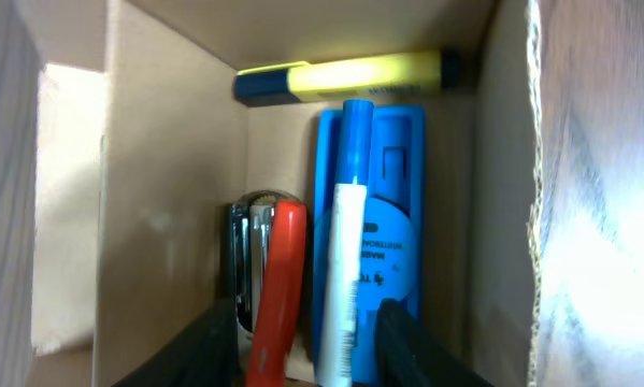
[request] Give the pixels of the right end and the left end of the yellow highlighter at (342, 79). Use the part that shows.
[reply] (460, 68) and (234, 90)
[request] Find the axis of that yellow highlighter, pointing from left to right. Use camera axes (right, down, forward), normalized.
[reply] (0.96, 0.01, -0.28)
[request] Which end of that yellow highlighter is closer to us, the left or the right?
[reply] The right end.
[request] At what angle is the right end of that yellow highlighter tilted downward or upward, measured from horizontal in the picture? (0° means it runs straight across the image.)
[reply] Upward by 6 degrees.
